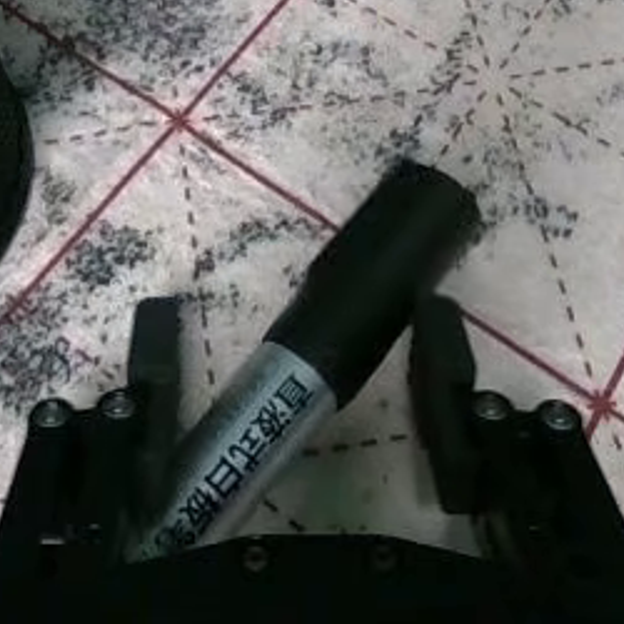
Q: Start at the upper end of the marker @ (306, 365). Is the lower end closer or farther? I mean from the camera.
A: closer
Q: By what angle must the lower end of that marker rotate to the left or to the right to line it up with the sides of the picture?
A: turn it to the right by 38 degrees
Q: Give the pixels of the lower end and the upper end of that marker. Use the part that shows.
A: (147, 571) and (451, 178)
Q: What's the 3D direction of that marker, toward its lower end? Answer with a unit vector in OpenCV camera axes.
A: [-0.60, 0.73, -0.34]
